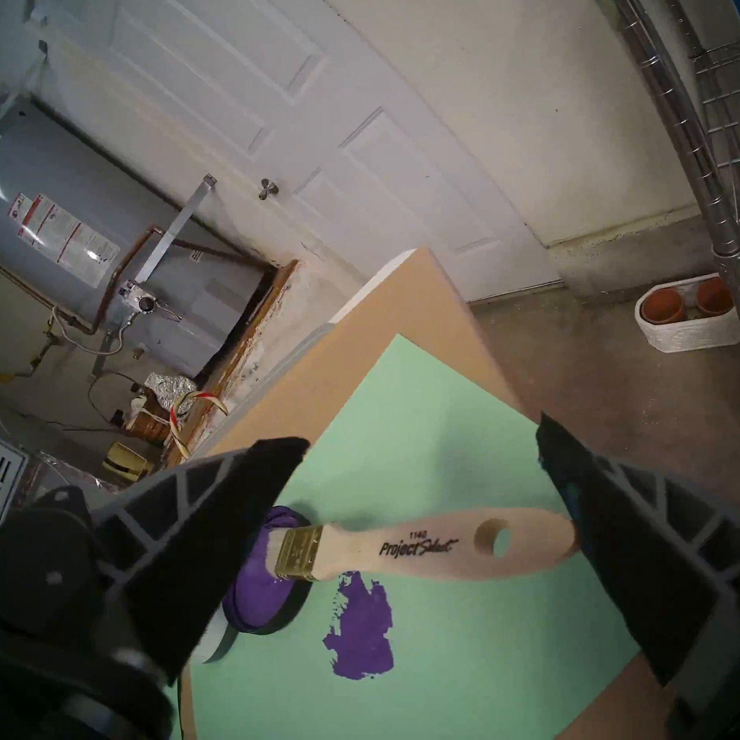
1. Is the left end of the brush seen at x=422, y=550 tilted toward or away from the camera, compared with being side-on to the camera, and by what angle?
37 deg away from the camera
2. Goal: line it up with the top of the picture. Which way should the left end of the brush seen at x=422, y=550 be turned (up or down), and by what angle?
turn it 5 deg up
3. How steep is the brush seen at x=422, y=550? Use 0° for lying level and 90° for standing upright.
9 deg
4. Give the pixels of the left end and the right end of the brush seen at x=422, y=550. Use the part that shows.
x=265, y=558 and x=576, y=532
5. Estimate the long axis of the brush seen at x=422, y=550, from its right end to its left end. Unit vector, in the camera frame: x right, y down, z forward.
x=-0.78, y=0.29, z=0.56
